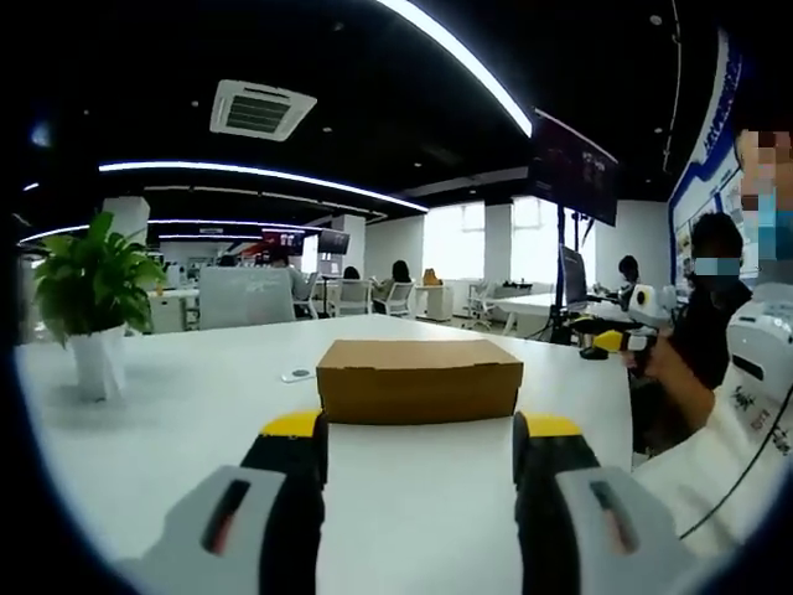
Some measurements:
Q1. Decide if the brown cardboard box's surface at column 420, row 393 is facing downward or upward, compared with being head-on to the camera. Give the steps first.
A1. Normal (right, down, forward): [0.03, 0.13, -0.99]
Result: Down.

